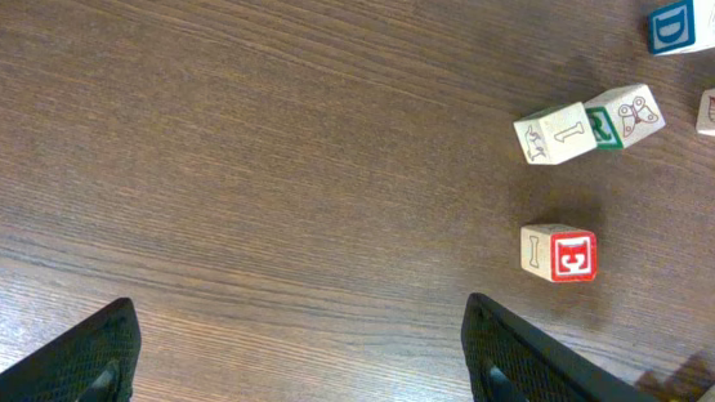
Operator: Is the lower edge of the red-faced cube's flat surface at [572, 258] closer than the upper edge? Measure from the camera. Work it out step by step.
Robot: Normal (right, down, forward): x=0.18, y=0.10, z=-0.98
Result: Nope
